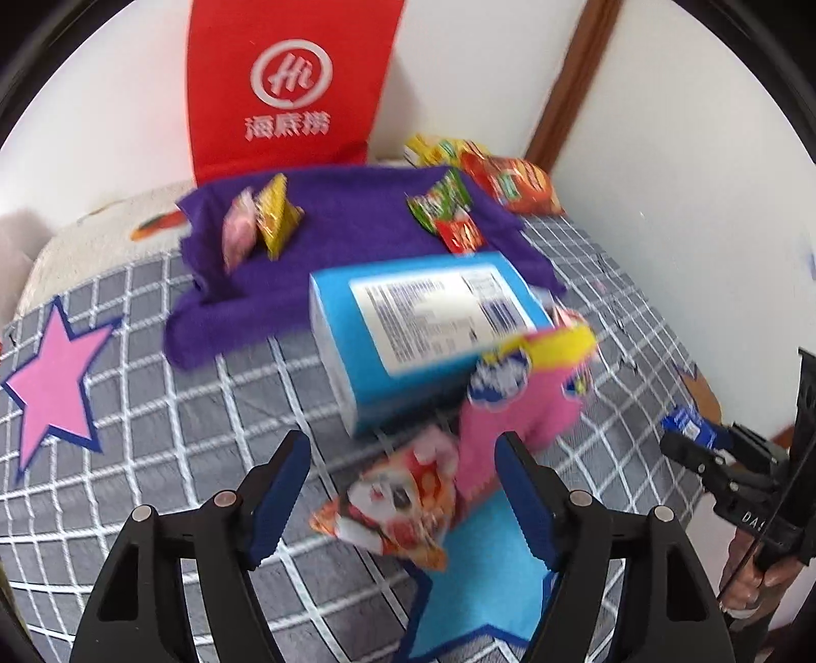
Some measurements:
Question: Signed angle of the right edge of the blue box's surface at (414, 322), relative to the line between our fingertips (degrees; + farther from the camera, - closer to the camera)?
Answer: 12

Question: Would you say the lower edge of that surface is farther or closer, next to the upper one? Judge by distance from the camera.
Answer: closer

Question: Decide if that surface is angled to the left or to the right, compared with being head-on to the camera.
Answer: to the right

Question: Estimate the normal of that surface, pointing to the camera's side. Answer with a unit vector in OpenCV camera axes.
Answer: (0.24, -0.56, -0.79)

